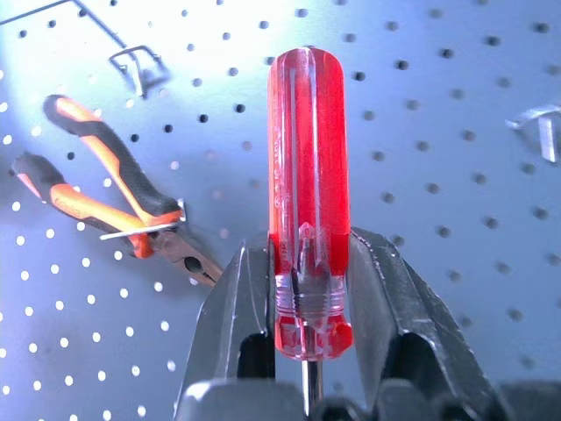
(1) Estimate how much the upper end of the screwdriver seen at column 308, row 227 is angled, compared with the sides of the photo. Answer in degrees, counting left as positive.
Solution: 1
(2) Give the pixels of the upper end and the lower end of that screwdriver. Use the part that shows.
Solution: column 306, row 48 and column 311, row 413
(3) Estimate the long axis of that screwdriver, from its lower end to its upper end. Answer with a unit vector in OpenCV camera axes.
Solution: (-0.01, -1.00, 0.02)
